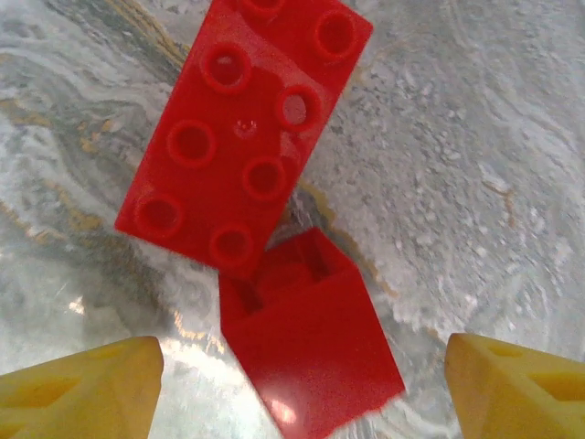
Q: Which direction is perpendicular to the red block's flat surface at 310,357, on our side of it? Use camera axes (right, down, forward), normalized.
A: (0.21, 0.23, -0.95)
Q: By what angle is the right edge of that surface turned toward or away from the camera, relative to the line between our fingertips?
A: 14° away from the camera.
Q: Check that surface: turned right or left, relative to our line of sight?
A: Right.
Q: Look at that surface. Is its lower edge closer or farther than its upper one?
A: Farther.
